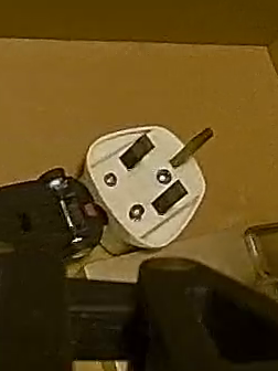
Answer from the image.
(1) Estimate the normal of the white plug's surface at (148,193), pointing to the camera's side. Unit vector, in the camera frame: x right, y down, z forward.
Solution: (0.49, -0.38, -0.78)
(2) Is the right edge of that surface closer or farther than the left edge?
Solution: Farther
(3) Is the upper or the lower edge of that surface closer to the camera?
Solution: The lower edge
